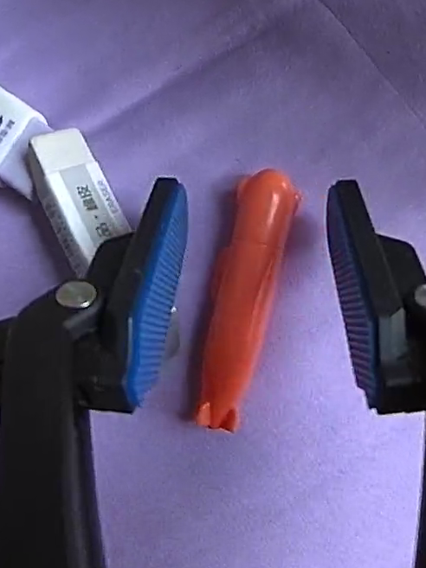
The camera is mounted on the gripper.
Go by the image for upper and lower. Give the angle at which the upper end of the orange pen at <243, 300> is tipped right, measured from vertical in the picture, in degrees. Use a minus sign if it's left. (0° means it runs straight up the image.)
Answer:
14
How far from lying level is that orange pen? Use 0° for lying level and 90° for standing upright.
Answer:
1 deg
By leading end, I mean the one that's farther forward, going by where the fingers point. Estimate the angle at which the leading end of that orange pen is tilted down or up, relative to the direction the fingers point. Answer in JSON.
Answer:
{"direction": "up", "degrees": 50}
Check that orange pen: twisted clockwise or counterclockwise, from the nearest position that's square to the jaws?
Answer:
Clockwise
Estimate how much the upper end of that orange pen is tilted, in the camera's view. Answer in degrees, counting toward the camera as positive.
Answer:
2
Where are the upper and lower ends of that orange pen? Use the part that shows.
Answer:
<275, 169> and <210, 429>
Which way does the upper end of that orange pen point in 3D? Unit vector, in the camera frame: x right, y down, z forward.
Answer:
(0.25, -0.97, -0.02)
